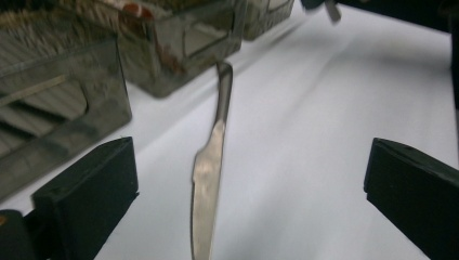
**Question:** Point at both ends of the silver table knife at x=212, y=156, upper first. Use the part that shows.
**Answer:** x=230, y=62 and x=192, y=259

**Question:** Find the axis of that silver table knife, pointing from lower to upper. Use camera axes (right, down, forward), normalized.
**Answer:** [0.11, -0.73, 0.67]

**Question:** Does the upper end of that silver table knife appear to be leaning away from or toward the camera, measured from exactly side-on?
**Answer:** Away

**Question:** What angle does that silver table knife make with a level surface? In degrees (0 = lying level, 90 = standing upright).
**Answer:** 1°

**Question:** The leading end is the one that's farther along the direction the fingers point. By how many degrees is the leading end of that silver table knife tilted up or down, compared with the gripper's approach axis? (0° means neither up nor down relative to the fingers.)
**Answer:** 30° up

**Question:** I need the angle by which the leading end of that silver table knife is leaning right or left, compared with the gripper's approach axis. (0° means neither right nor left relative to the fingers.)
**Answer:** 7° right

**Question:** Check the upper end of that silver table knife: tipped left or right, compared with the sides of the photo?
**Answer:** Right

